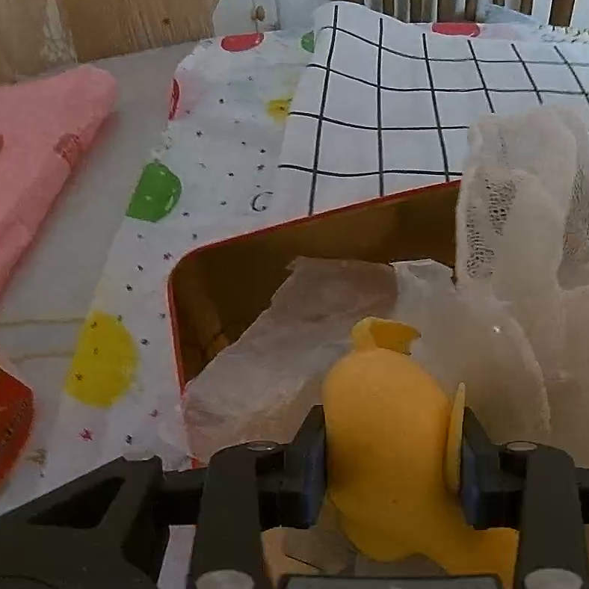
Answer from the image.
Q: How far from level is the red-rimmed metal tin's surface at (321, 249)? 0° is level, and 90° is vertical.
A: 83°
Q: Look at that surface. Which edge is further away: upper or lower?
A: The lower edge
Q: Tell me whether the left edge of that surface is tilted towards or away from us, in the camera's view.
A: Towards us
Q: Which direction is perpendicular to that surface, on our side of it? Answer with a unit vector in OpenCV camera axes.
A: x=0.24, y=0.67, z=-0.70
